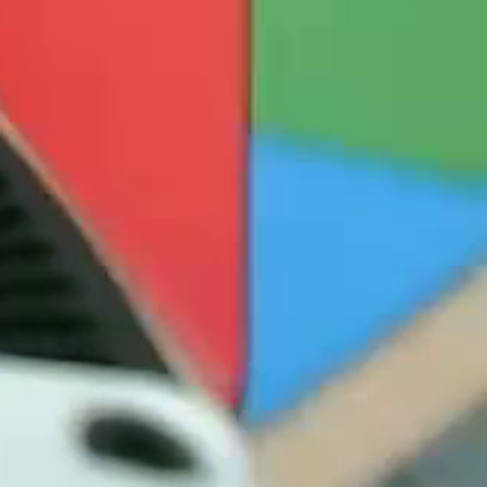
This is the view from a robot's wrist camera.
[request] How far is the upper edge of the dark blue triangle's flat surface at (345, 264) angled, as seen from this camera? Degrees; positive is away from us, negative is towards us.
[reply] 7
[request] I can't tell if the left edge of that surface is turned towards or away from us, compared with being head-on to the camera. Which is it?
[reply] towards
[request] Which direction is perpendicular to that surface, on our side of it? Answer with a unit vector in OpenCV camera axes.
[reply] [0.47, -0.11, -0.87]
